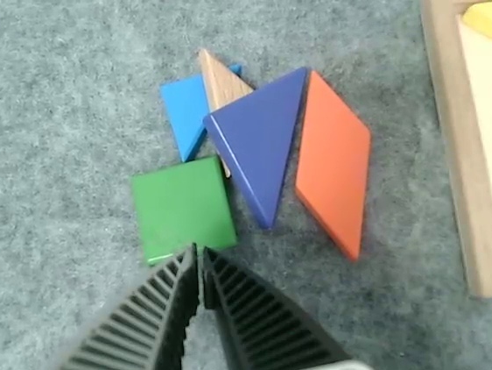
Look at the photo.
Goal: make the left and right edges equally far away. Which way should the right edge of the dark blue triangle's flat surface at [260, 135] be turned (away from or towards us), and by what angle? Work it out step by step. Normal (right, down, forward): x=0.30, y=-0.21, z=-0.93
Result: Turn it 20° towards us.
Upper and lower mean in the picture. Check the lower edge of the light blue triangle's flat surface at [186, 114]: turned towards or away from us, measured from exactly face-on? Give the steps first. Normal (right, down, forward): x=-0.09, y=-0.23, z=-0.97
Result: Towards.
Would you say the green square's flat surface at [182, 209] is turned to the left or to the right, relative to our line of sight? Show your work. Normal (right, down, forward): x=-0.12, y=-0.24, z=-0.96
Result: Left.
